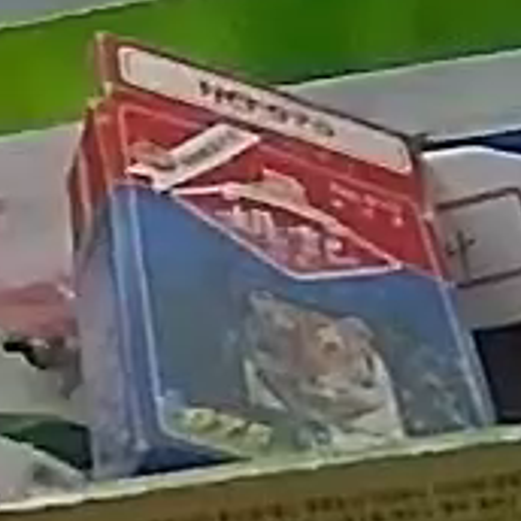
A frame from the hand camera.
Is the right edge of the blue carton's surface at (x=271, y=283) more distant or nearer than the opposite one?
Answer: more distant
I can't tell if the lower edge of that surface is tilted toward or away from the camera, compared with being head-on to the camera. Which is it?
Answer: toward the camera
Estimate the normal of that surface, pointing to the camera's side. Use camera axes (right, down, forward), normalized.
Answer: x=0.39, y=-0.77, z=-0.50
